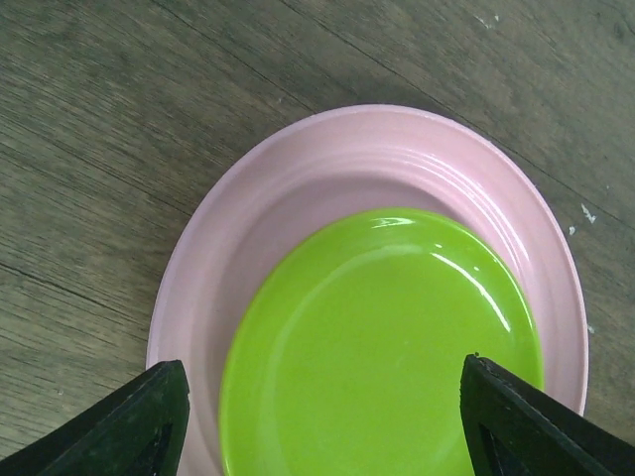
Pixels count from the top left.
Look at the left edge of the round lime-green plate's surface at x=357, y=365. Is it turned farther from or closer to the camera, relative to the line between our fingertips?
closer

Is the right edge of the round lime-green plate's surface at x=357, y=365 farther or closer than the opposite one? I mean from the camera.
farther

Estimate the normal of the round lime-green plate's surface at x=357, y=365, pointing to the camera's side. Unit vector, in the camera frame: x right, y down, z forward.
(0.36, -0.07, -0.93)

